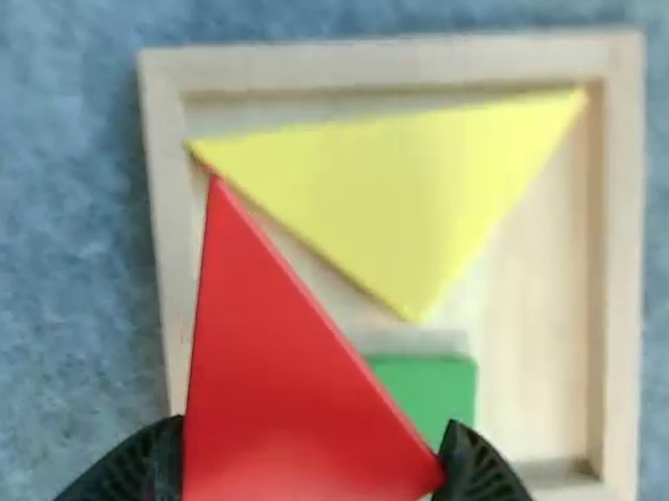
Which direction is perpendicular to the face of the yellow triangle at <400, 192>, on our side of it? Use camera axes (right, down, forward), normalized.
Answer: x=0.21, y=0.02, z=-0.98
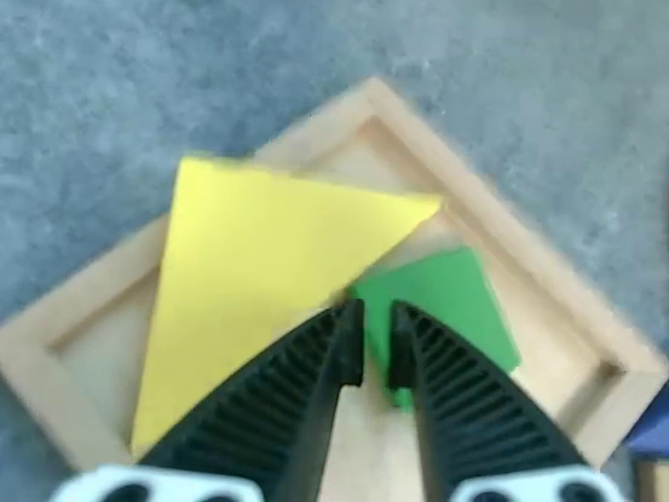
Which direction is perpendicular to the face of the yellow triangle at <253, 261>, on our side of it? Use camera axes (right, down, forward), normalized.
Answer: x=0.23, y=-0.11, z=-0.97
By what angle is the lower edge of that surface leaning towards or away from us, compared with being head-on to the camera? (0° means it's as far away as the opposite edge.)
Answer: towards by 5 deg
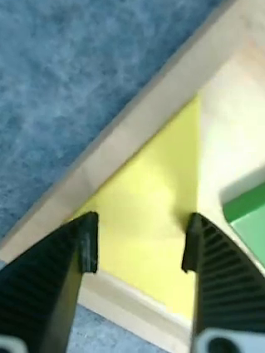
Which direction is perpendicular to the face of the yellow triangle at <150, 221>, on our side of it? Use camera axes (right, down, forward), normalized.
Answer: x=0.03, y=0.58, z=-0.81
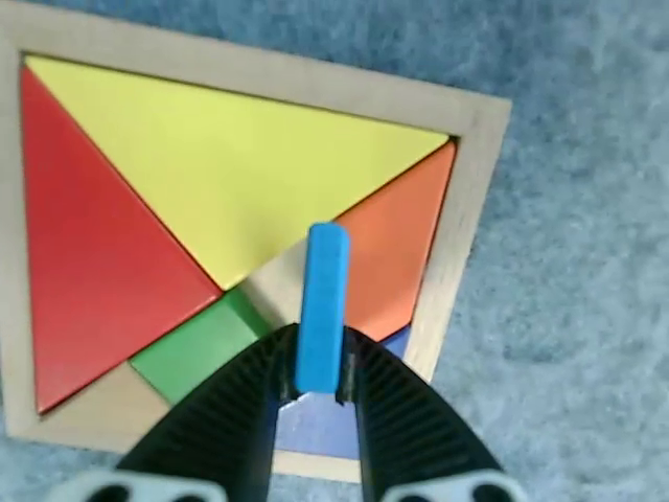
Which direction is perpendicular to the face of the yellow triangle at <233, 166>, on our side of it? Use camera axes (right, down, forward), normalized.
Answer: x=0.01, y=0.33, z=-0.94
